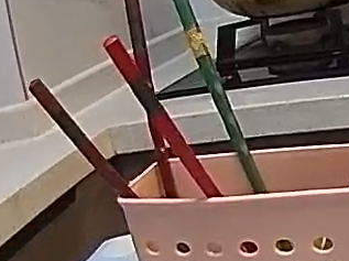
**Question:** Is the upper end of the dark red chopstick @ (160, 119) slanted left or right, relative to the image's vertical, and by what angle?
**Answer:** 34 degrees left.

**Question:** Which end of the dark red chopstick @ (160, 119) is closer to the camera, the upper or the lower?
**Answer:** Upper.

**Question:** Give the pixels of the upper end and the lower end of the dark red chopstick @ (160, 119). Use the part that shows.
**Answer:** (107, 37) and (216, 199)

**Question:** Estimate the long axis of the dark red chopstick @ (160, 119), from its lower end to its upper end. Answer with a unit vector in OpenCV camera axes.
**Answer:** (-0.52, -0.73, -0.45)

